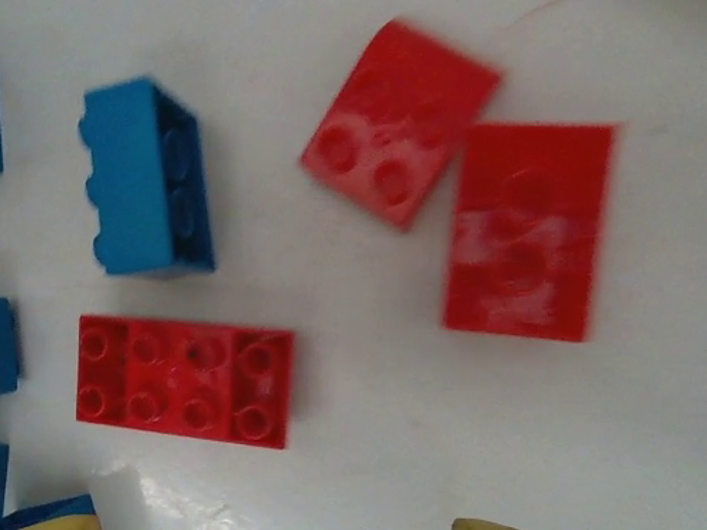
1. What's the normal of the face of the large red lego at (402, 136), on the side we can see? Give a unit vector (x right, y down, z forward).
(-0.11, -0.07, -0.99)
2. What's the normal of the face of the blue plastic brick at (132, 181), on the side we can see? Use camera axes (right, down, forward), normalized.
(-0.12, -0.07, -0.99)
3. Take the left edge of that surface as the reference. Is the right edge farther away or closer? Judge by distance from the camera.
Closer.
